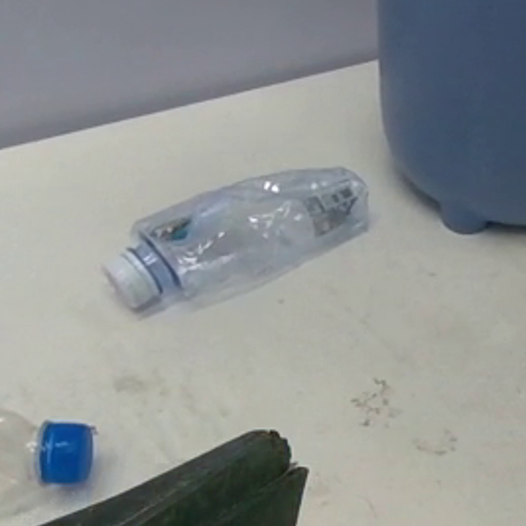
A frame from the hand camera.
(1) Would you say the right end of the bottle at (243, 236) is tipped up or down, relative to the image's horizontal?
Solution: Up
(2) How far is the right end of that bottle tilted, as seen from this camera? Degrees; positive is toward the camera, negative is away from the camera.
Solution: -20
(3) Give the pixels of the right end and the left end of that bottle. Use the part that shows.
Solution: (366, 190) and (110, 285)
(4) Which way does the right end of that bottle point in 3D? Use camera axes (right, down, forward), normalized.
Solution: x=0.87, y=-0.37, z=0.34
